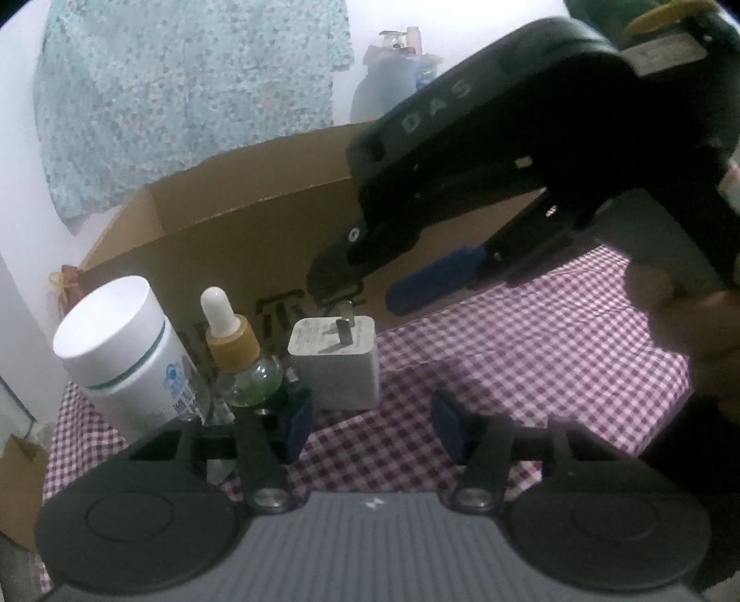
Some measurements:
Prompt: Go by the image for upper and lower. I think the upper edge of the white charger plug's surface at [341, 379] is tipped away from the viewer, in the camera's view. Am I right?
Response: Nope

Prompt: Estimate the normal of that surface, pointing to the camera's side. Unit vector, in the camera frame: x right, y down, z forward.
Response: (0.03, 0.58, -0.82)

